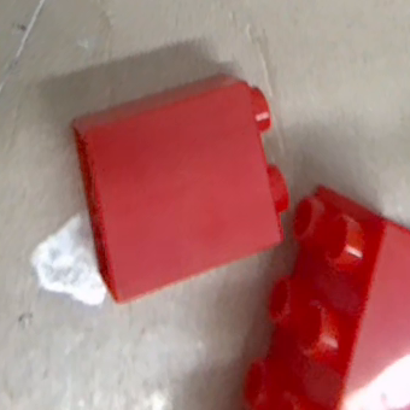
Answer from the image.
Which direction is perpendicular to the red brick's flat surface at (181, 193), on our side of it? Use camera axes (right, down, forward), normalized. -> x=0.32, y=0.22, z=-0.92
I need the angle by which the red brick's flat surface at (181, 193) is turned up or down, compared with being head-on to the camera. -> 13 degrees down
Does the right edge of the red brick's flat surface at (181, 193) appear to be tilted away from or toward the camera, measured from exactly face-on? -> away
